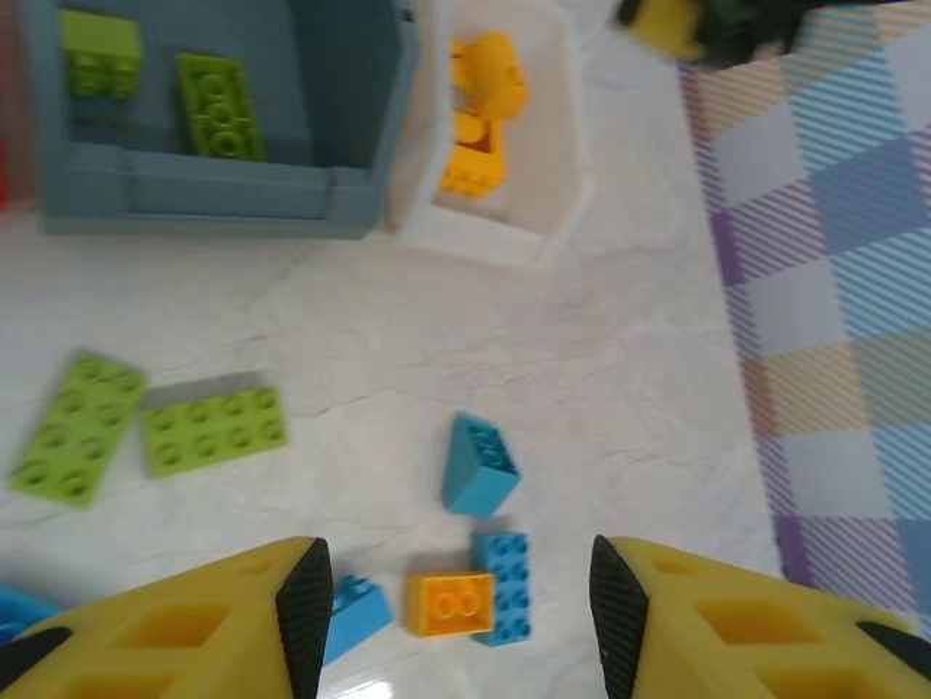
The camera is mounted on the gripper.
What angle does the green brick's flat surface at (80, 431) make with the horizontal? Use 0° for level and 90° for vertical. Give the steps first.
Normal (right, down, forward): (0.55, -0.20, -0.81)
Up: (0.57, -0.19, -0.80)
Result: 1°.
